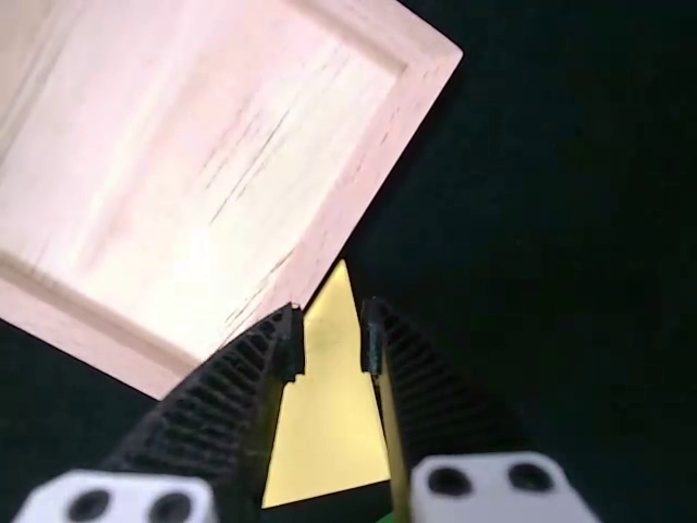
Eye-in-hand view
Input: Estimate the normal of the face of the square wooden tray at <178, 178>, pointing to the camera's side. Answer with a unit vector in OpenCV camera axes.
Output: x=0.06, y=0.23, z=-0.97
